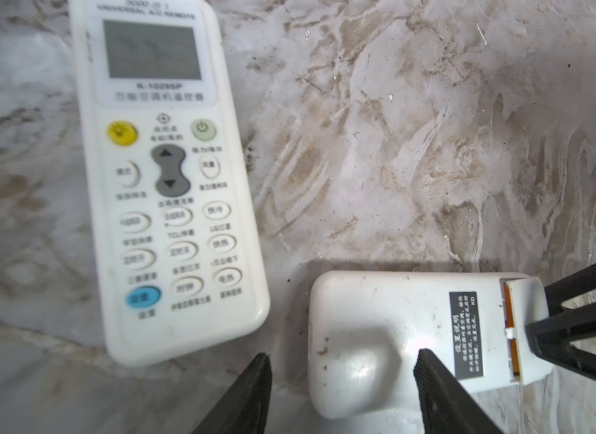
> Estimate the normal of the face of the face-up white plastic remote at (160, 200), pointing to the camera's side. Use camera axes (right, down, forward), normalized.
x=0.15, y=-0.23, z=-0.96
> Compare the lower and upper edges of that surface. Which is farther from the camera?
Upper
